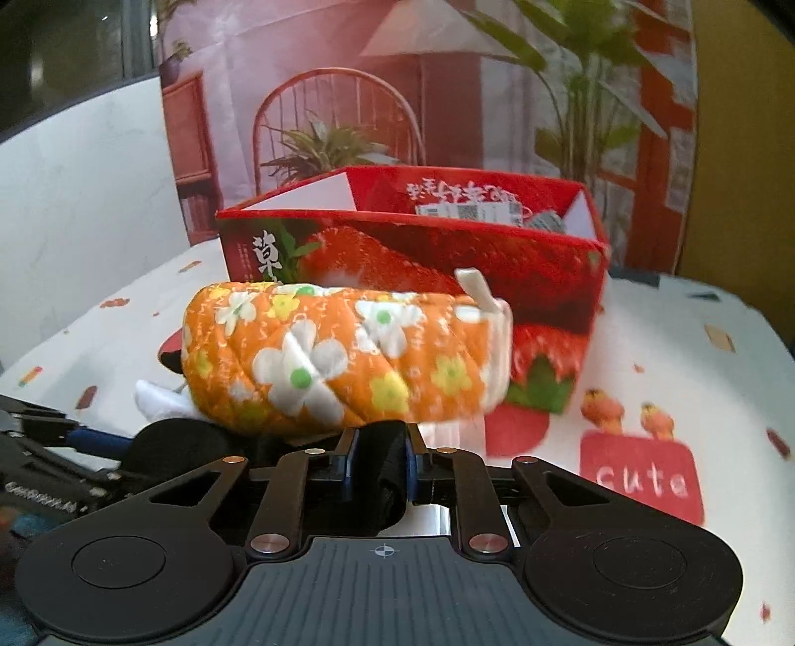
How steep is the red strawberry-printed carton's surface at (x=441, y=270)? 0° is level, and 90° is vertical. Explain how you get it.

Normal (right, down, forward): (-0.42, 0.49, -0.76)
Up: (-0.04, -0.86, -0.52)
Result: 89°

